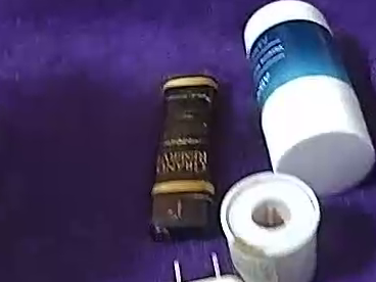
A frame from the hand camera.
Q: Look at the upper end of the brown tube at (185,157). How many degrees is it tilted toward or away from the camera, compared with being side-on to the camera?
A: away by 40°
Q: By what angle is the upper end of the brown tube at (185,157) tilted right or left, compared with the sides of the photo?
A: right by 5°
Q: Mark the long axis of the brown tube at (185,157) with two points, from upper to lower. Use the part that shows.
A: (192,74) and (179,240)
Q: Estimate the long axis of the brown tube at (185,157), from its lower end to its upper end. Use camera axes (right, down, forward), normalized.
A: x=0.06, y=-0.75, z=0.66
